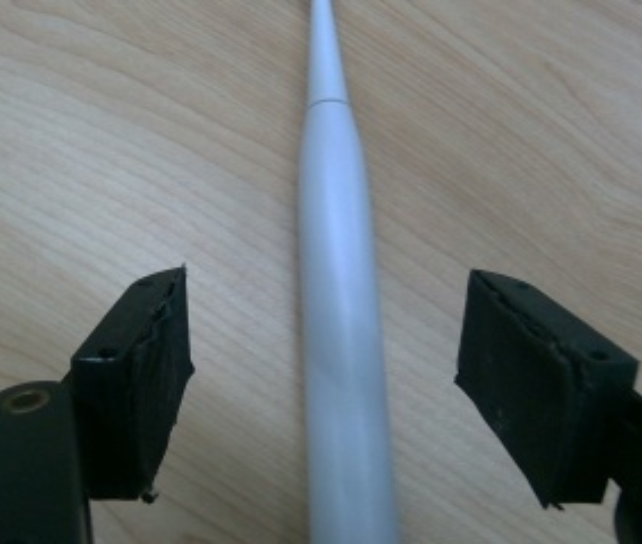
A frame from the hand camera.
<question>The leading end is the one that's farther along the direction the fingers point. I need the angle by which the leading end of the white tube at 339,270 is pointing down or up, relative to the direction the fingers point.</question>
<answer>Up by 56°.</answer>
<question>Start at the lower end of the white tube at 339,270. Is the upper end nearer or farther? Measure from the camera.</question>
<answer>Farther.</answer>
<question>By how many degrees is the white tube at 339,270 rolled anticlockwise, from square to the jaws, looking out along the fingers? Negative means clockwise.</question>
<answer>2</answer>
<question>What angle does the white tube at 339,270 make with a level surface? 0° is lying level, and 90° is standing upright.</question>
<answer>1°.</answer>
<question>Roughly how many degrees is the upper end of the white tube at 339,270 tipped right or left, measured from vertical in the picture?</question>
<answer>Left by 4°.</answer>
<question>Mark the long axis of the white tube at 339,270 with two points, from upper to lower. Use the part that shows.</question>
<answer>321,0 and 356,543</answer>
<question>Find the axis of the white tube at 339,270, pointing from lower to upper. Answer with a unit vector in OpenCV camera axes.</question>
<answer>x=-0.05, y=-0.96, z=0.28</answer>
